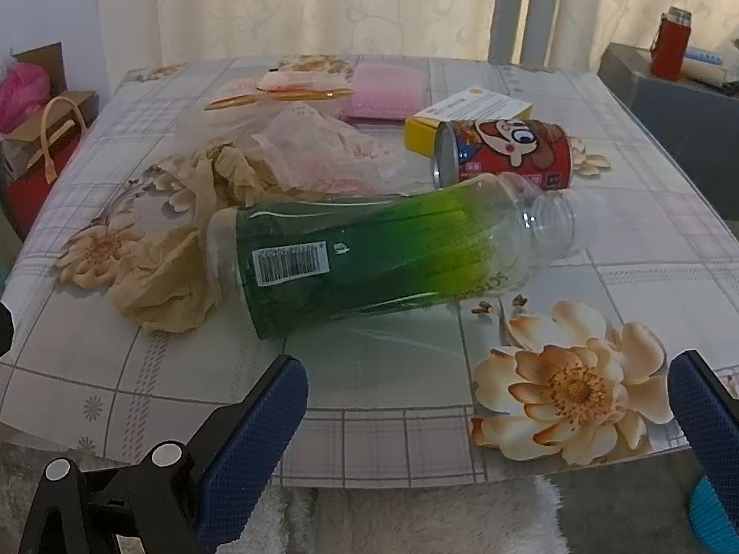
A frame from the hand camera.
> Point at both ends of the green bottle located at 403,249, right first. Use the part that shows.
599,215 and 209,283
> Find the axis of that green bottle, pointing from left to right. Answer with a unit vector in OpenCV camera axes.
x=0.97, y=-0.18, z=0.17
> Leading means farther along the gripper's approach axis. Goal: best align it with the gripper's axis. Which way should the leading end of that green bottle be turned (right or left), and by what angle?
Turn it left by 63°
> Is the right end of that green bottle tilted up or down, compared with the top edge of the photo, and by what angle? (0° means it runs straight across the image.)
Up by 10°
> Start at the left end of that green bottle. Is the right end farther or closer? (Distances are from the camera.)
Farther
